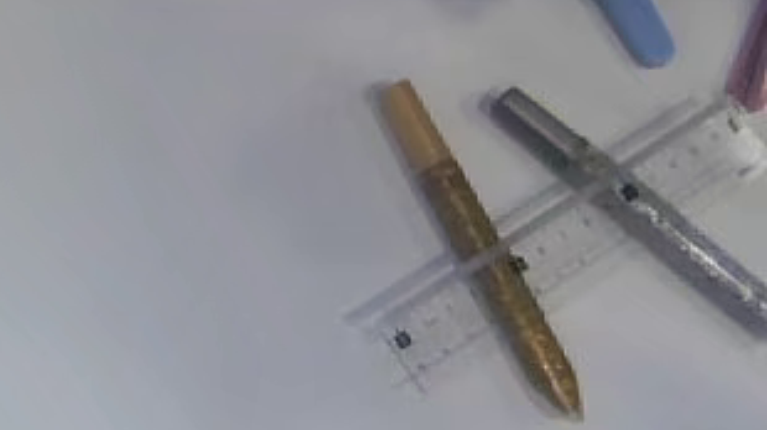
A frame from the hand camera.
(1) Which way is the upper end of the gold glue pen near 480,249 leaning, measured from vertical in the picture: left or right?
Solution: left
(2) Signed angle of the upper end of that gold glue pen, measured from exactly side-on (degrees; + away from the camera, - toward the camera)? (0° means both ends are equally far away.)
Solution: 0
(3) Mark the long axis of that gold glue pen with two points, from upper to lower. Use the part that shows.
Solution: 389,86 and 577,420
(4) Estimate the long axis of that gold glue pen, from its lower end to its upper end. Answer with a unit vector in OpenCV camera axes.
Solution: (-0.46, -0.88, 0.06)
